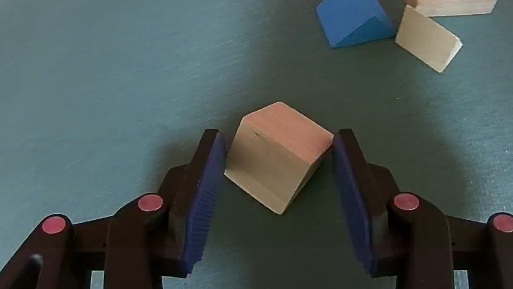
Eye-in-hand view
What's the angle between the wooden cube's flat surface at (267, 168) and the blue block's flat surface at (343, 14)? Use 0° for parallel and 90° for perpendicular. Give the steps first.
Normal (right, down, forward): x=-0.51, y=0.35, z=-0.79
Other normal: x=-0.72, y=-0.14, z=-0.68
Result: 31°.
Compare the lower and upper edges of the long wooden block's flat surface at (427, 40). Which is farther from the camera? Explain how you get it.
Normal (right, down, forward): x=-0.77, y=0.59, z=-0.24
Result: Lower.
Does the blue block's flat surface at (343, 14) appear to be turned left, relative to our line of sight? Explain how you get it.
Normal (right, down, forward): x=-0.72, y=-0.14, z=-0.68
Result: Yep.
